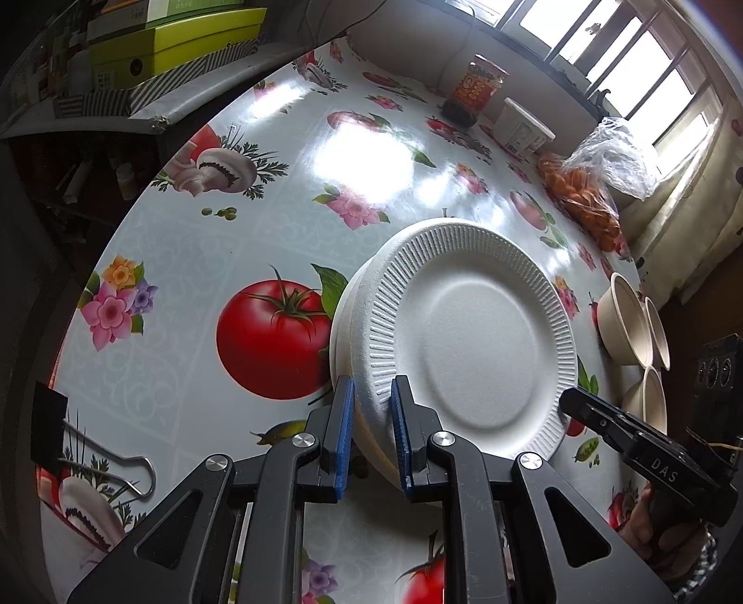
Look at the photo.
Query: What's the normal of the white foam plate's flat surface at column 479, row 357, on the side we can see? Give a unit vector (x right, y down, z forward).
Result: [0.36, -0.38, -0.85]
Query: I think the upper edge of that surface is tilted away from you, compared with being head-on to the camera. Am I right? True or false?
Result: true
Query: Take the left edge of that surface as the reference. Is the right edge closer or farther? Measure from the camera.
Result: farther
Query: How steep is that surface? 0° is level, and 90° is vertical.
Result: 5°
